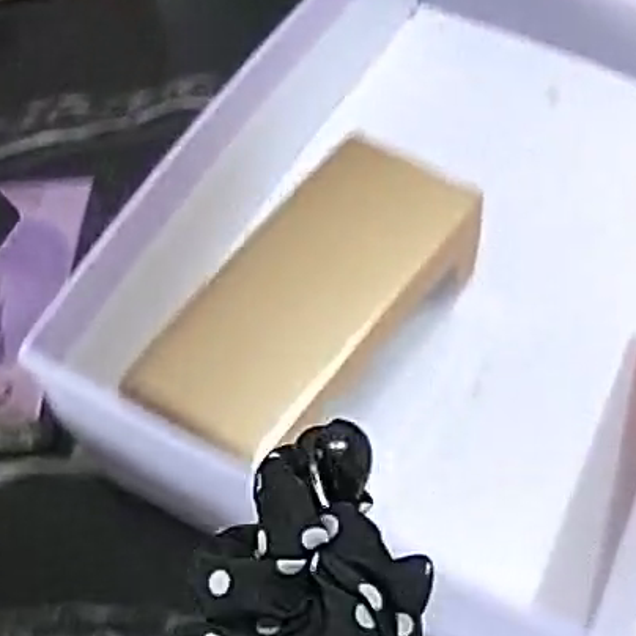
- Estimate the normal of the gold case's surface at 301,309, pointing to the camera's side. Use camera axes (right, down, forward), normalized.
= (-0.06, -0.54, -0.84)
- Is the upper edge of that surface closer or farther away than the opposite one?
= Farther away
